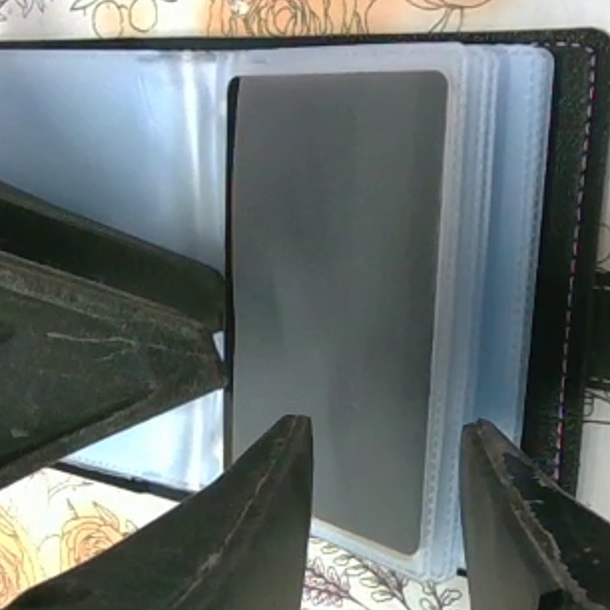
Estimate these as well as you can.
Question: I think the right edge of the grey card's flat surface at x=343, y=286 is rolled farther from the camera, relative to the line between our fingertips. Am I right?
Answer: No.

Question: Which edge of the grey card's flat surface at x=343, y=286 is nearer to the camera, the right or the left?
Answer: The right edge.

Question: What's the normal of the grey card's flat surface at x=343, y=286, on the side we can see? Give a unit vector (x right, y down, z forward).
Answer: [-0.69, 0.11, -0.72]

